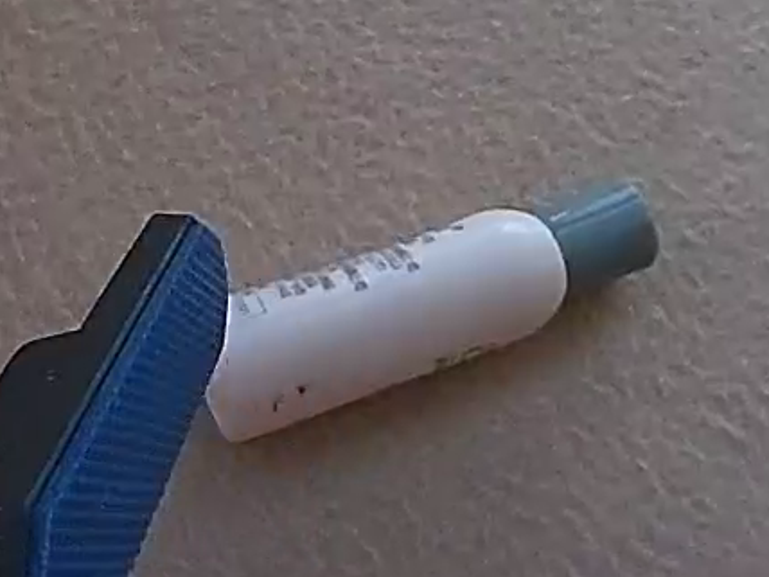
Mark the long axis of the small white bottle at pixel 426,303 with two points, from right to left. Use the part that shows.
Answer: 649,212 and 200,383
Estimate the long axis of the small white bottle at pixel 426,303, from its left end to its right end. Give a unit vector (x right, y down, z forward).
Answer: [0.89, -0.33, 0.32]
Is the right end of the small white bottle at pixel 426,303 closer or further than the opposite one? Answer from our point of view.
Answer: Further
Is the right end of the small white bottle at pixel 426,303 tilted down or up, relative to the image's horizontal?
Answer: Up
